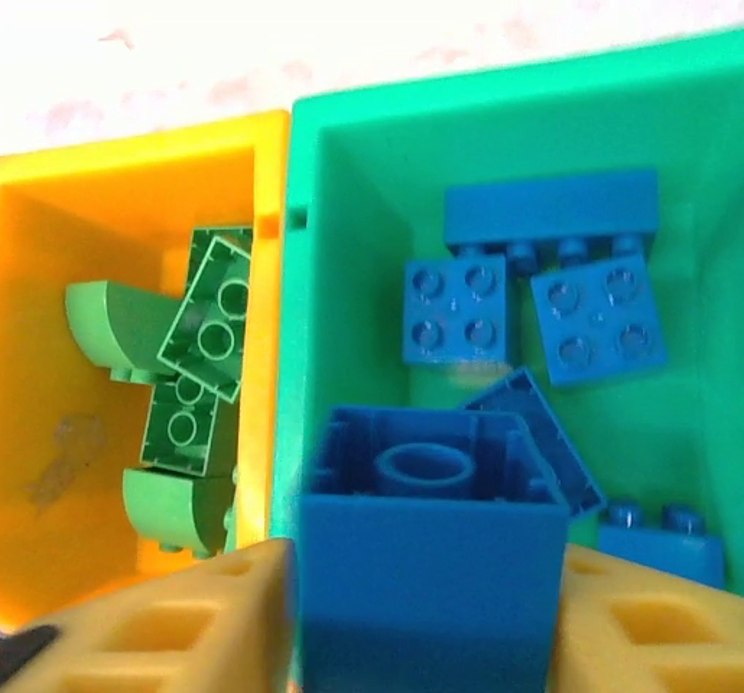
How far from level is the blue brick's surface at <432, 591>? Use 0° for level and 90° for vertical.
29°

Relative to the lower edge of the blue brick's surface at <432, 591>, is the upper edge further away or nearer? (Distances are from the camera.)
nearer

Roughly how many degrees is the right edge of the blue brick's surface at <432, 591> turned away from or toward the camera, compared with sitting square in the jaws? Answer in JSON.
{"direction": "toward", "degrees": 4}

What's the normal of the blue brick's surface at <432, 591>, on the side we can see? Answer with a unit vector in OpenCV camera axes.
(-0.13, 0.31, -0.94)

